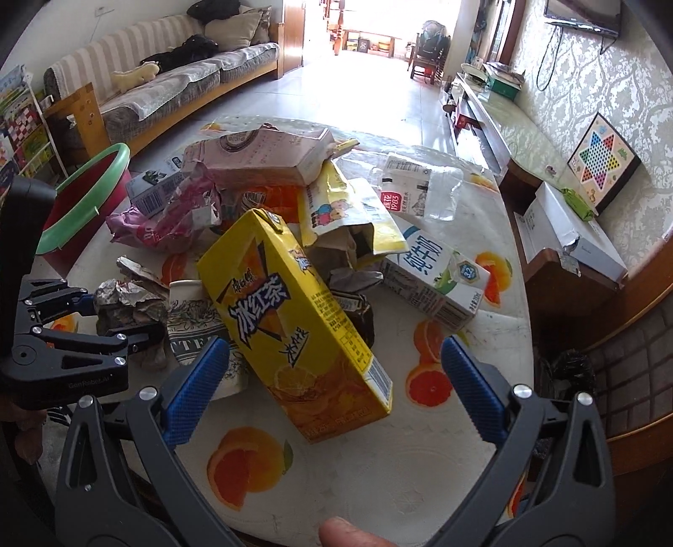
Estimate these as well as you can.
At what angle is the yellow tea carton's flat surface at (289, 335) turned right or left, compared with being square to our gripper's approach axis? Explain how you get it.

Normal (right, down, forward): x=-0.25, y=0.07, z=-0.97
Fingers: x=-0.01, y=-0.29, z=0.96
Result: Left by 16 deg

